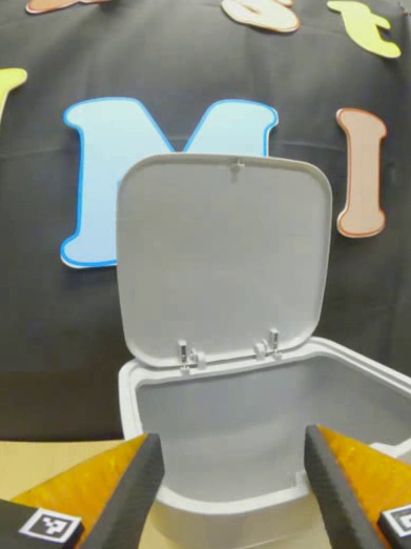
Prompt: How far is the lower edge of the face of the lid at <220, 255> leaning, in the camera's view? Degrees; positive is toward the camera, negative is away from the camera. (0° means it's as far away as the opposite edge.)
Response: -8

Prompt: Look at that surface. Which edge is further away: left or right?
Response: the right edge

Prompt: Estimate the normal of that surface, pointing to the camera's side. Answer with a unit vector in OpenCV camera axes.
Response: [0.26, 0.19, -0.95]

